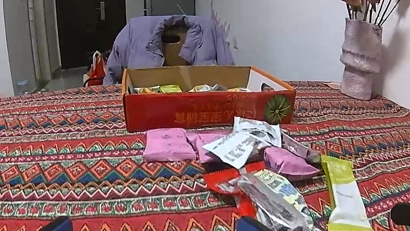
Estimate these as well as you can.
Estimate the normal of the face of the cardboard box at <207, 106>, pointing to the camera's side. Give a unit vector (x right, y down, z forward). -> [0.23, 0.38, -0.89]
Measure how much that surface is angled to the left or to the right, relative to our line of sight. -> Right by 15 degrees.
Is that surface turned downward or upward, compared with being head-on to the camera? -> Down.
